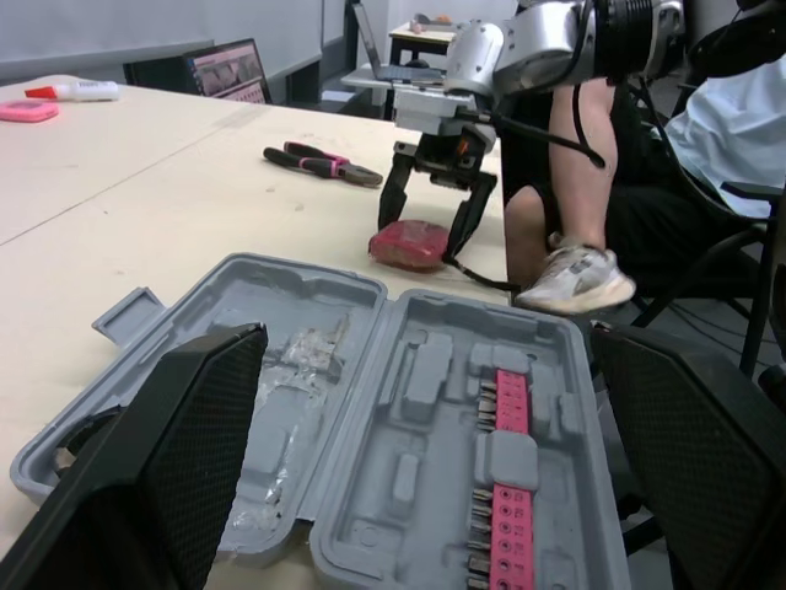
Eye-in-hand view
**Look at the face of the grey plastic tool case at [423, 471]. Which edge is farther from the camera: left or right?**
the right edge

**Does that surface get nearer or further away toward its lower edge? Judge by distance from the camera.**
nearer

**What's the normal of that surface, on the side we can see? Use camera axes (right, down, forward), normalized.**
x=0.07, y=-0.83, z=-0.56

